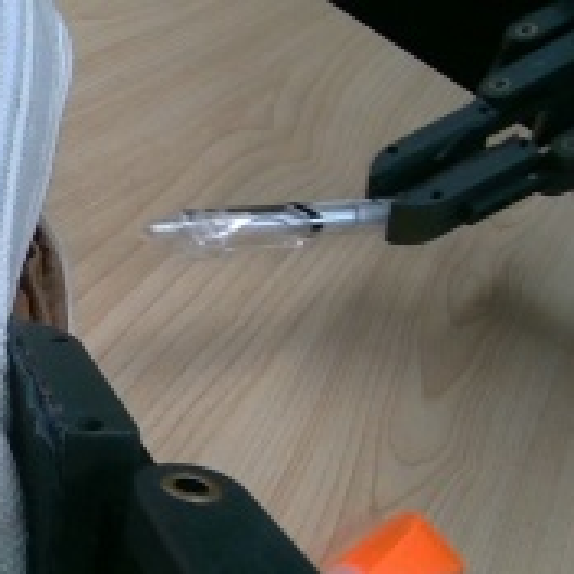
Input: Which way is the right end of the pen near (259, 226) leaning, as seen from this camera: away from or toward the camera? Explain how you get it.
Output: Ends: right (386, 214); left (148, 235)
Axis, left to right (right, down, forward): x=0.69, y=-0.07, z=0.72
Result: away from the camera
